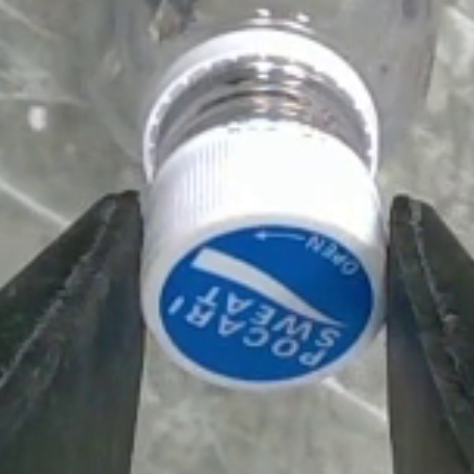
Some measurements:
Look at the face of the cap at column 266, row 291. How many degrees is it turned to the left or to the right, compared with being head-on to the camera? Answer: 1° to the right.
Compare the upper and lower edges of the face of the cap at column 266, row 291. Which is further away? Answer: The lower edge.
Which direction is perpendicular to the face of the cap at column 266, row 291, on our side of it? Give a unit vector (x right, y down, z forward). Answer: [-0.01, 0.55, -0.83]
